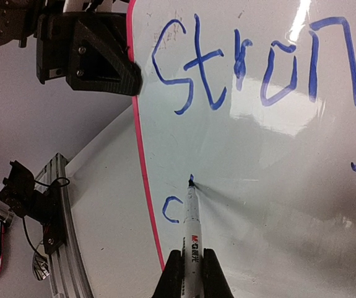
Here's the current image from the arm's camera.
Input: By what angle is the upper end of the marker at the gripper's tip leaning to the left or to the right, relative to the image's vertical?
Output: 1° left
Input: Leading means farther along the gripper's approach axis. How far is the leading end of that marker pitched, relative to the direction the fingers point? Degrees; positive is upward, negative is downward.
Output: -1
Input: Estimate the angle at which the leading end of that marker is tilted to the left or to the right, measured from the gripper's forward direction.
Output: 1° left
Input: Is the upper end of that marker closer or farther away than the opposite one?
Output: Farther away
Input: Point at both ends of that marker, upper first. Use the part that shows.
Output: (191, 175) and (193, 297)
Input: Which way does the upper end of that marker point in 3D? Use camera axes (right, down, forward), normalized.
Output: (0.05, -0.43, 0.90)
